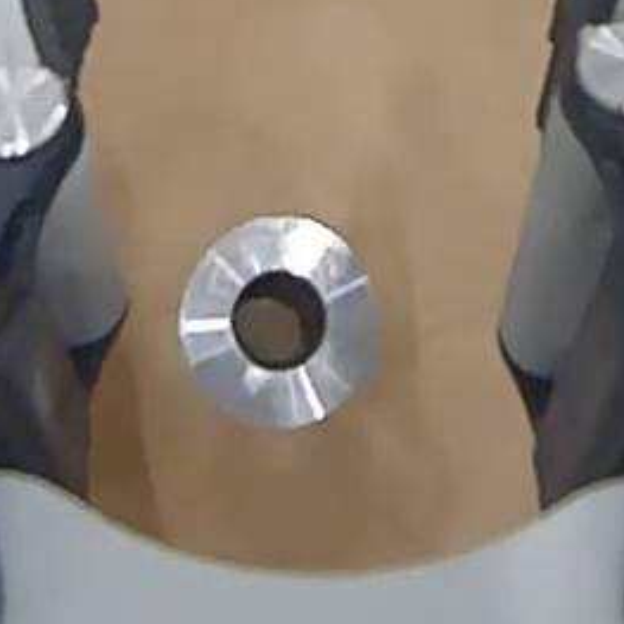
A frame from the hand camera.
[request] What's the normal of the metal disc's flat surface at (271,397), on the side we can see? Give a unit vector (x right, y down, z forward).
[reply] (0.01, 0.10, -0.99)
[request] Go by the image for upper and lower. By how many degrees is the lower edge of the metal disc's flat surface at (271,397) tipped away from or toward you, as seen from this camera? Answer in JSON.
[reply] {"direction": "away", "degrees": 9}
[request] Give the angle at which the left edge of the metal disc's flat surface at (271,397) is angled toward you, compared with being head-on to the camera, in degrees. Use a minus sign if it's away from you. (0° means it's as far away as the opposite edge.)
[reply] -2
